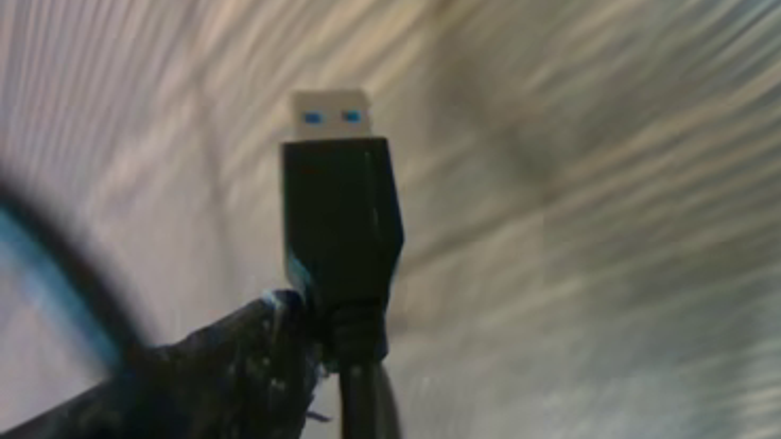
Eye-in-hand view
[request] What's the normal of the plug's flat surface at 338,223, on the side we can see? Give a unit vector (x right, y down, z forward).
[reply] (0.06, -0.32, -0.95)
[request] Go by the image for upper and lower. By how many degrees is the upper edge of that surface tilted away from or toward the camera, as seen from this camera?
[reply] 18 degrees away
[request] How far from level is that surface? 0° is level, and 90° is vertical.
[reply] 70 degrees
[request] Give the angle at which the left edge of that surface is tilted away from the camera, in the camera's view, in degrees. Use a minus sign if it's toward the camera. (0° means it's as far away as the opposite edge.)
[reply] 0
